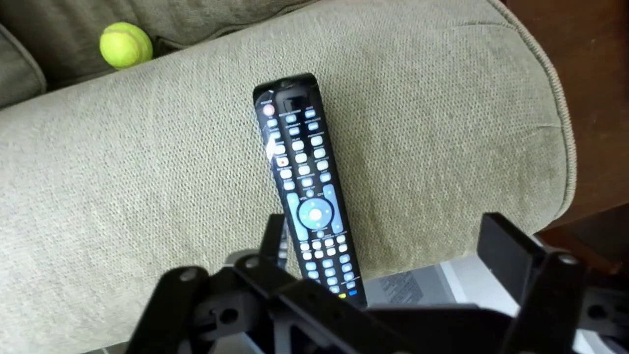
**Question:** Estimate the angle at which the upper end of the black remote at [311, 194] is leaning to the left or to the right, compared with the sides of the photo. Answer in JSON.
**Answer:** {"direction": "left", "degrees": 16}

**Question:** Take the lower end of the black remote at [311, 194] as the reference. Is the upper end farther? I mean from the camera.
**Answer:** No

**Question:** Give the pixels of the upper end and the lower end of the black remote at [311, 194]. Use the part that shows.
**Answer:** [278, 79] and [346, 313]

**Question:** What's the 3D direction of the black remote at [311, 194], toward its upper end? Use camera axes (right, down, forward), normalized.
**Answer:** [-0.26, -0.92, -0.31]

